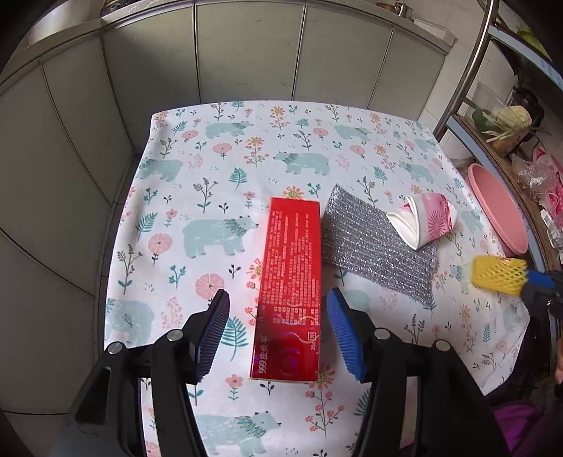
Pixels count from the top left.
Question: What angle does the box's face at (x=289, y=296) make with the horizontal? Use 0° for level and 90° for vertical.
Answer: 3°

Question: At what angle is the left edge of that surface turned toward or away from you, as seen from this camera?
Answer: toward by 6°

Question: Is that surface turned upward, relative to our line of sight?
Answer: yes

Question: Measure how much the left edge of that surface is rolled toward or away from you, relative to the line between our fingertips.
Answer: toward by 2°

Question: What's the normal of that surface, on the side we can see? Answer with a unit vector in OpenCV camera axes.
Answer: (0.06, -0.58, -0.81)

